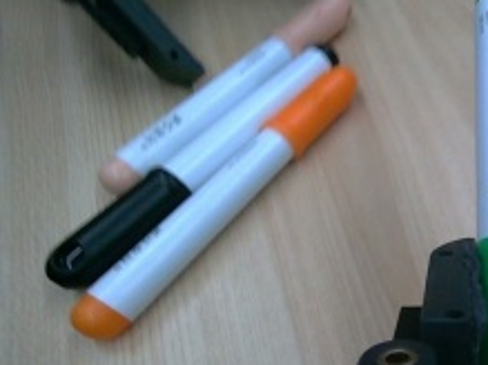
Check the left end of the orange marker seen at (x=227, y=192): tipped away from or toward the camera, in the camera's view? toward the camera
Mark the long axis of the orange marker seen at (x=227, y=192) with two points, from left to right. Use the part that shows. (x=82, y=333) and (x=351, y=73)
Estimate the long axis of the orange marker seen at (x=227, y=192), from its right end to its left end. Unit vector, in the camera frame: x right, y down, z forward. x=-0.65, y=0.69, z=-0.32
